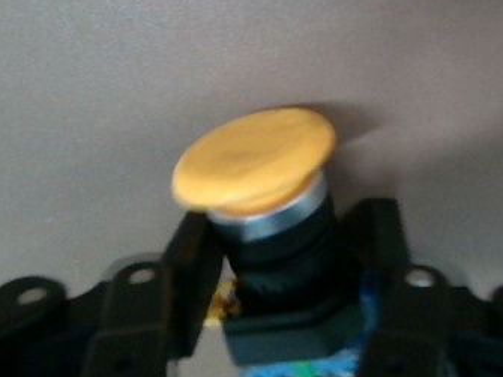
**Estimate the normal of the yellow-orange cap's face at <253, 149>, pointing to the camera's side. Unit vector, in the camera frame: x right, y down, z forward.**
[-0.28, -0.74, -0.61]

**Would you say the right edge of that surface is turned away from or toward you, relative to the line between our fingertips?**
toward

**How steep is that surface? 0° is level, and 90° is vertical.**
76°

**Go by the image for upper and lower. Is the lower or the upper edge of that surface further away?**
upper

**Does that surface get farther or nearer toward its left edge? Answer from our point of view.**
farther

